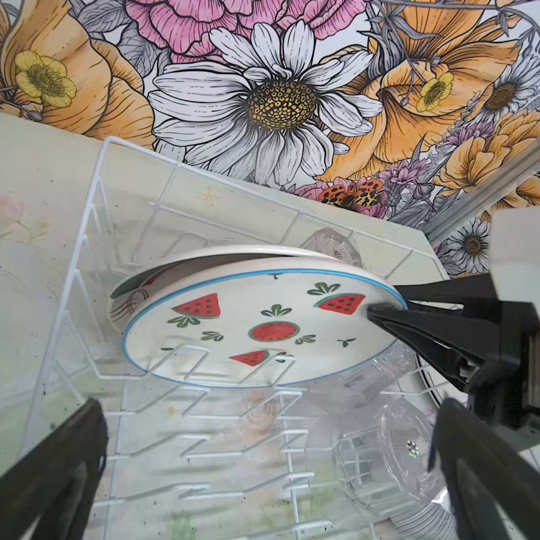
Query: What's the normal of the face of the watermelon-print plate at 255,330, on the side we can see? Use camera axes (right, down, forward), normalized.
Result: x=0.12, y=0.82, z=-0.57
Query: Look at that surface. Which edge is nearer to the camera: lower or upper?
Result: the upper edge
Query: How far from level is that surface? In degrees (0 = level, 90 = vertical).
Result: 89°
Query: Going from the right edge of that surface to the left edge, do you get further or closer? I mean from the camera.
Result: closer
